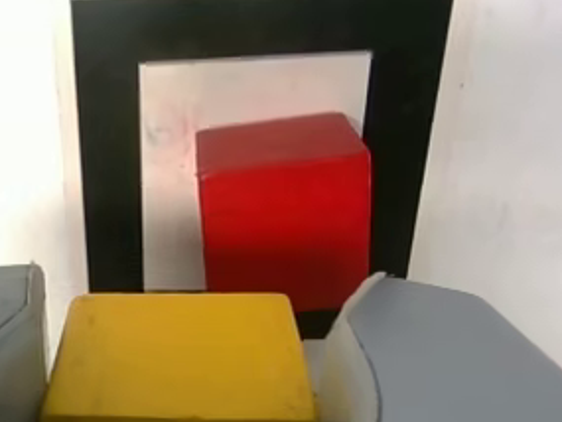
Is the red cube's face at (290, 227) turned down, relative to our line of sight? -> yes
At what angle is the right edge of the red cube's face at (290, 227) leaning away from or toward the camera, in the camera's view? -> 9° away
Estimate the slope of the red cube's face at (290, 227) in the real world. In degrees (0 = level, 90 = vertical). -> 2°
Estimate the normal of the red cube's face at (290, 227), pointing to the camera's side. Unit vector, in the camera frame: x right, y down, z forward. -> [0.14, 0.34, -0.93]
